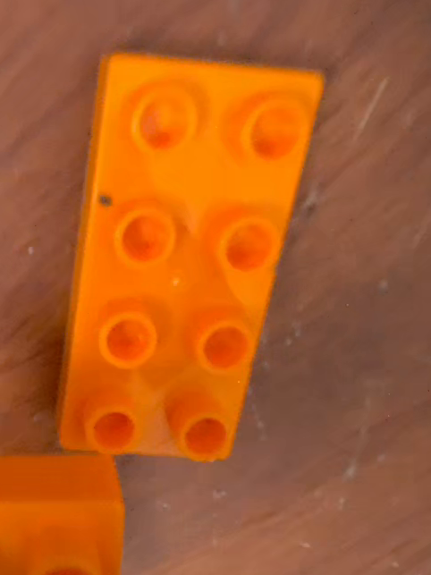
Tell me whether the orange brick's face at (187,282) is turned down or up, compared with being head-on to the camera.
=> Down
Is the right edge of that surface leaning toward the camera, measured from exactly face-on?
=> Nope
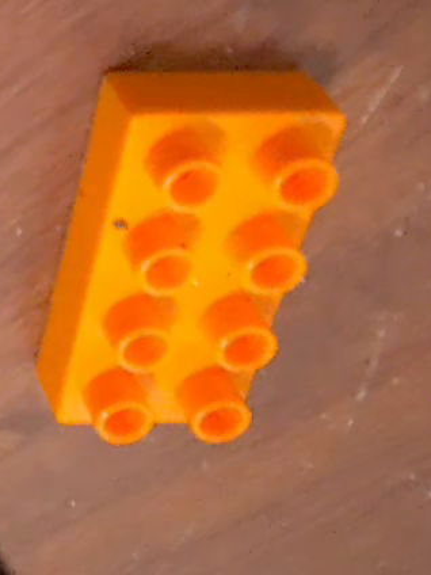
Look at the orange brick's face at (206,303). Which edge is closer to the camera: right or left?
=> The left edge
